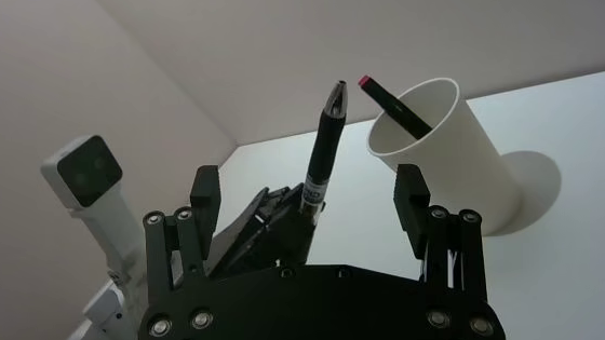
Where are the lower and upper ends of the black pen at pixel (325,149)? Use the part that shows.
(307,219) and (342,81)
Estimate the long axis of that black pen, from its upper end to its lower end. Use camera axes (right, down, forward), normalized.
x=-0.17, y=0.74, z=0.65
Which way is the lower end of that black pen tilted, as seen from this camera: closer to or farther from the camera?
farther
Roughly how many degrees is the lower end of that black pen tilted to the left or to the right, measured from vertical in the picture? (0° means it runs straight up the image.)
left by 14°
